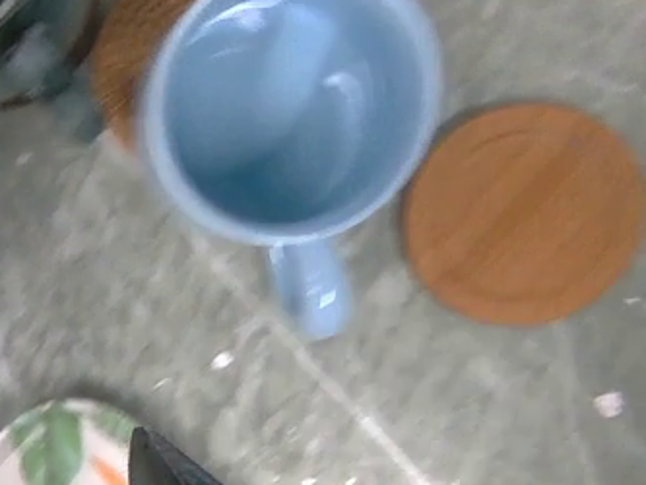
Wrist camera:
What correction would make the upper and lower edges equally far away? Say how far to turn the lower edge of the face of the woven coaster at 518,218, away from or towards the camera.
turn it away from the camera by 1 degree

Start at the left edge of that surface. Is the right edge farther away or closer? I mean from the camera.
farther away

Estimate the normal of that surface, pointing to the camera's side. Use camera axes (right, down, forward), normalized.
[0.16, 0.00, -0.99]

